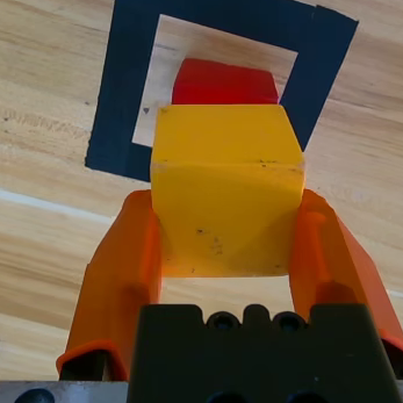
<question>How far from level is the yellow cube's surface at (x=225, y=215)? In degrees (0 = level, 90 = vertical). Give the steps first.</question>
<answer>Normal (right, down, forward): [-0.03, 0.60, -0.80]
Up: [-0.06, 0.51, -0.86]
Result: 6 degrees</answer>
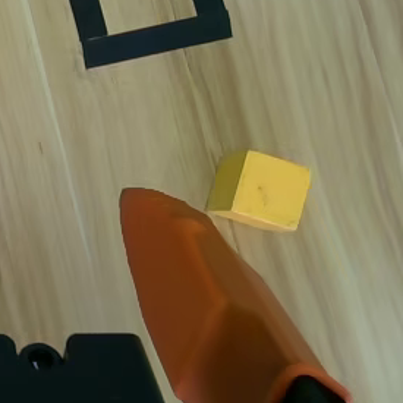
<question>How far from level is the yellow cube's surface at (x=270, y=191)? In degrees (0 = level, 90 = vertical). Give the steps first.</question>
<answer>Normal (right, down, forward): [0.42, -0.05, -0.91]
Up: [0.37, -0.05, -0.93]
Result: 3 degrees</answer>
